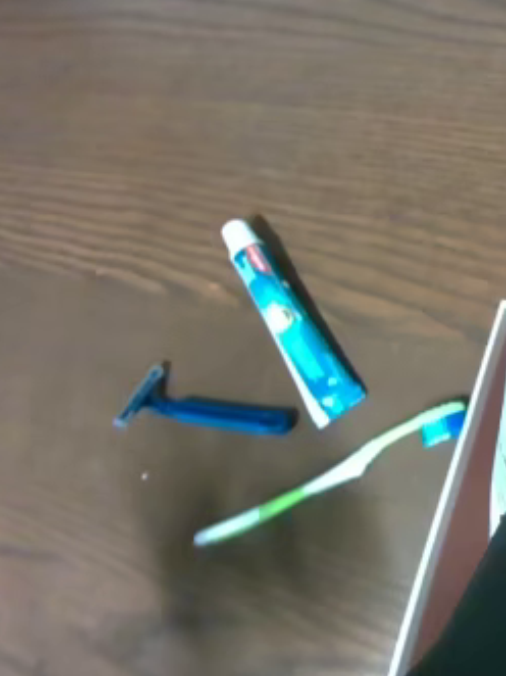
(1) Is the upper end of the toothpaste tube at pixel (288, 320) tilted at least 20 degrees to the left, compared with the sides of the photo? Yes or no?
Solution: yes
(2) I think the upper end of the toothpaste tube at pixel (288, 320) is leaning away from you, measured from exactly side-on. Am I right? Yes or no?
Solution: yes
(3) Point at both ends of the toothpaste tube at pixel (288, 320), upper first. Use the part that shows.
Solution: (229, 221) and (343, 414)
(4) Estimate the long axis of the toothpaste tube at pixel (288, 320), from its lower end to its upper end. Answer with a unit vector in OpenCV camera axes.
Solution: [-0.43, -0.80, 0.41]
